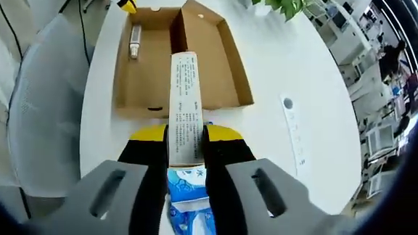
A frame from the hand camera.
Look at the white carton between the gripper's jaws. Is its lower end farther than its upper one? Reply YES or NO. NO
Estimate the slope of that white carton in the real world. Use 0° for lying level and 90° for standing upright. 5 deg
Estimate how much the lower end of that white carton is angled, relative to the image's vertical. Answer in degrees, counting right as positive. 0
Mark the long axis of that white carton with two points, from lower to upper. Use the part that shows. x=185, y=166 and x=185, y=51
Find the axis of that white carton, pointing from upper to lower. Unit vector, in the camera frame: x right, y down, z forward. x=0.08, y=0.95, z=-0.31
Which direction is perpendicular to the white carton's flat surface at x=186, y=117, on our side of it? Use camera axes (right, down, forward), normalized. x=0.11, y=-0.32, z=-0.94
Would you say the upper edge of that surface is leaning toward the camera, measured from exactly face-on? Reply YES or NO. NO
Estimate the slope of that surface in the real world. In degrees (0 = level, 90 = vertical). 10 deg
